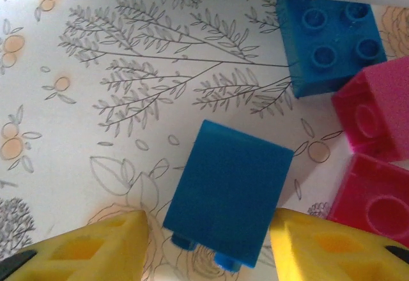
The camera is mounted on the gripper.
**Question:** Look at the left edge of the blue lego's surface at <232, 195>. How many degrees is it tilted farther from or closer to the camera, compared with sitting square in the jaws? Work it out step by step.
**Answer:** Normal (right, down, forward): x=-0.13, y=-0.15, z=-0.98
Line between the fingertips: x=1.00, y=-0.02, z=-0.01
Result: Farther from the camera by 7 deg

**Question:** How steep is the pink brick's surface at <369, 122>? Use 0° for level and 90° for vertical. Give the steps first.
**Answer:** Normal (right, down, forward): x=-0.95, y=0.32, z=0.04
Up: x=-0.14, y=-0.14, z=-0.98
Result: 87 deg

